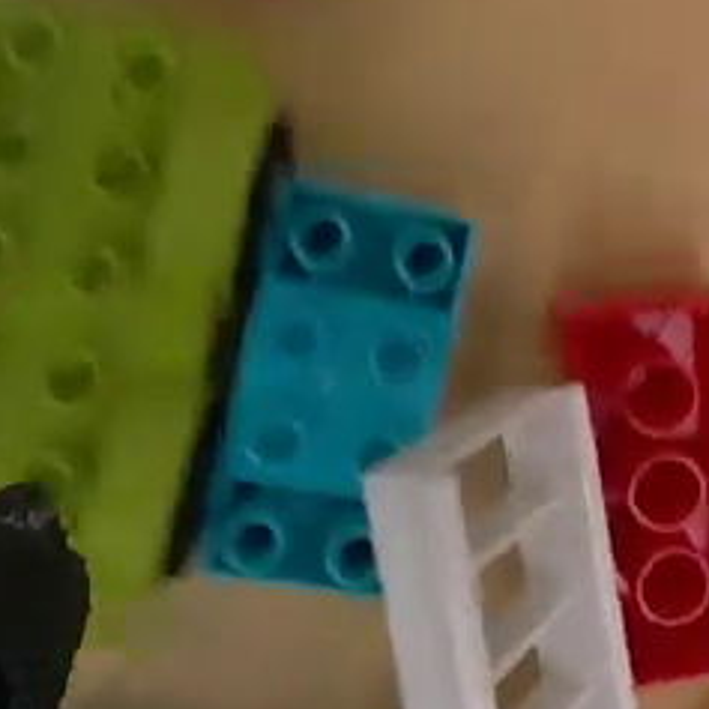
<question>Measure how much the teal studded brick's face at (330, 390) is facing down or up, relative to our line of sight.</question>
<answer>down by 13 deg</answer>
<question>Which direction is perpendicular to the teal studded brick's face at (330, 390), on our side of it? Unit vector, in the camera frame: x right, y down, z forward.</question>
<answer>(0.00, 0.20, -0.98)</answer>
